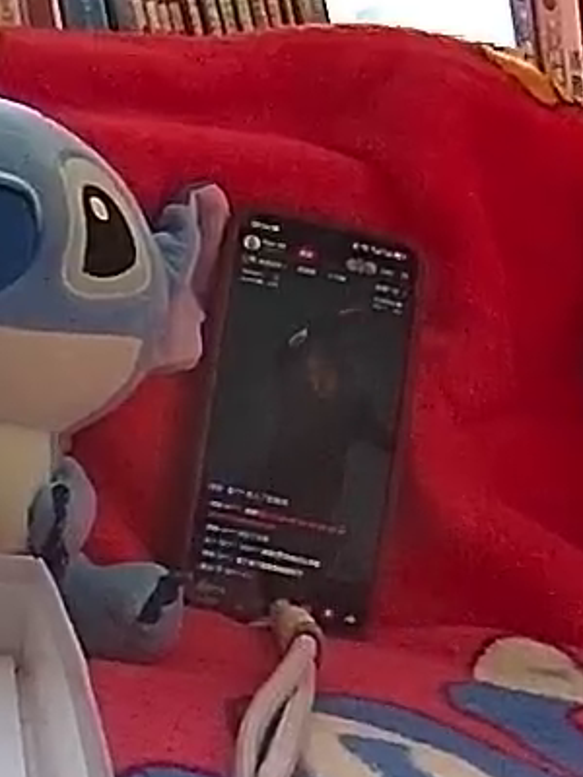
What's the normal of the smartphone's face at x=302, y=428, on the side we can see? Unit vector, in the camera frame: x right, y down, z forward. (0.11, -0.19, -0.98)
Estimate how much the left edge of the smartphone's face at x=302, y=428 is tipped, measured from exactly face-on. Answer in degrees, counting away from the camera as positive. -7
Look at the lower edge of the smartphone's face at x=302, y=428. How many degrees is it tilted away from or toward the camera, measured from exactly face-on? Toward by 9°.
